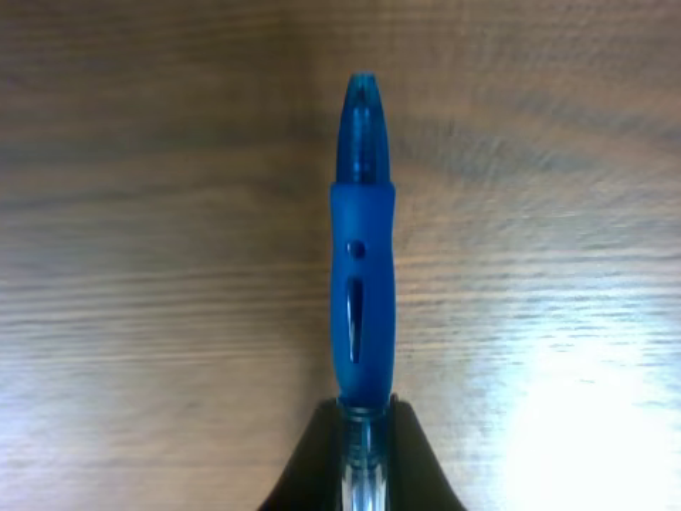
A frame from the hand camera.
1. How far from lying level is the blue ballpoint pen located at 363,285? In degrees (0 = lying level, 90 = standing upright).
12 deg
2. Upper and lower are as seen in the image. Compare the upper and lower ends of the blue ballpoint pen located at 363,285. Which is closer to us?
The upper end
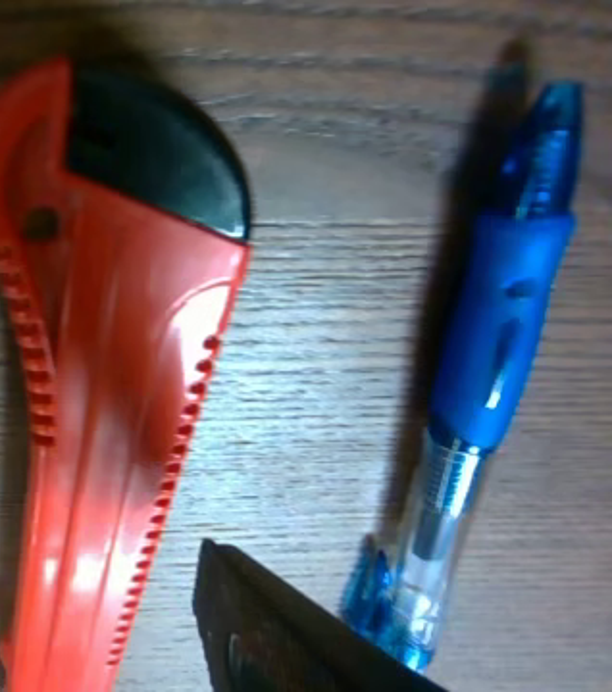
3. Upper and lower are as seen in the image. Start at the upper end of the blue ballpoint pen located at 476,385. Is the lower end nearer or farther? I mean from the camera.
Farther
